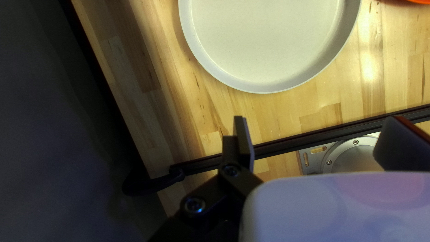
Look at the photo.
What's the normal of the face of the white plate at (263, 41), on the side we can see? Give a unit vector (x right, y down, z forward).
x=-0.01, y=0.31, z=-0.95

